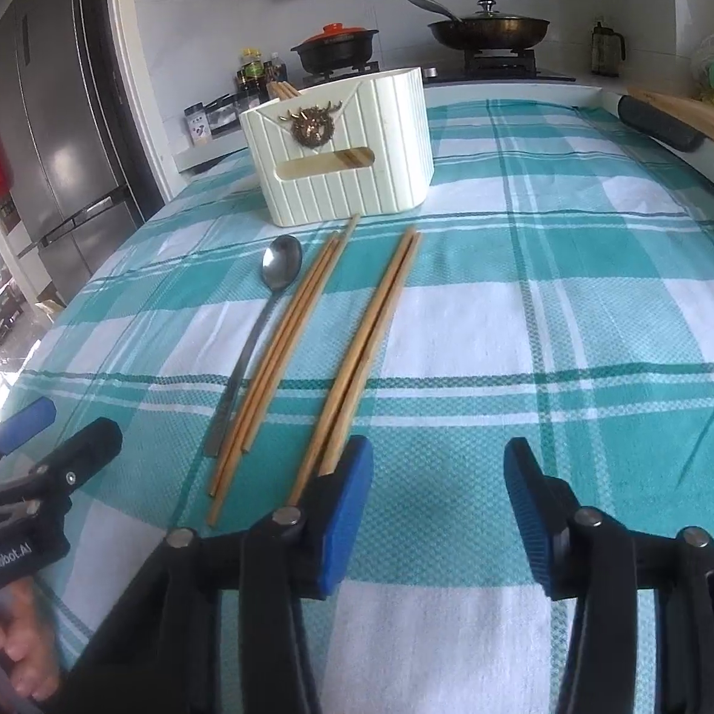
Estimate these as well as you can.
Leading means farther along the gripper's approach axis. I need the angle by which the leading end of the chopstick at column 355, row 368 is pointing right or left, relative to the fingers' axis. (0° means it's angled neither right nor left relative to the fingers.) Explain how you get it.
Ends: upper column 418, row 229; lower column 300, row 508
Axis, lower to upper (right, down, forward): (0.32, -0.74, 0.59)
Fingers: (0.20, -0.29, 0.94)
Result: 13° right

